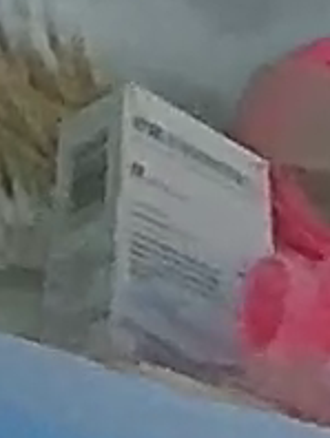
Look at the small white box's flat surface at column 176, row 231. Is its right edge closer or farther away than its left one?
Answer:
farther away
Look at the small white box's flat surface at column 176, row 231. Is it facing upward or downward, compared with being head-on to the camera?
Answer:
up
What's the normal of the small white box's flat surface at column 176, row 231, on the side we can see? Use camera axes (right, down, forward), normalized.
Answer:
[0.65, -0.36, -0.66]
